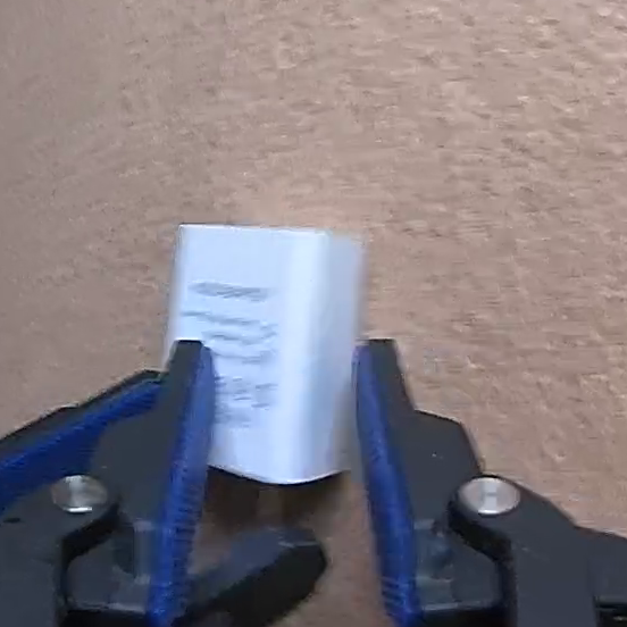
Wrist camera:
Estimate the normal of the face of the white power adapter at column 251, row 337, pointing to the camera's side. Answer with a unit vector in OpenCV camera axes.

[-0.49, -0.09, -0.87]

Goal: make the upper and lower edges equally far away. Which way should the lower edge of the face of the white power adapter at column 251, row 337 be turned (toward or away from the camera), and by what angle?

turn it away from the camera by 5 deg

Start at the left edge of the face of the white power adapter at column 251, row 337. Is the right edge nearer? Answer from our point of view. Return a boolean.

true

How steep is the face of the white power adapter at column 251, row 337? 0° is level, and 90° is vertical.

4 deg

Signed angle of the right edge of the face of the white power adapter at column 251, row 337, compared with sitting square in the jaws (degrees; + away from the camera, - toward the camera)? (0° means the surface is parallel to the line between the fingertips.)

-32

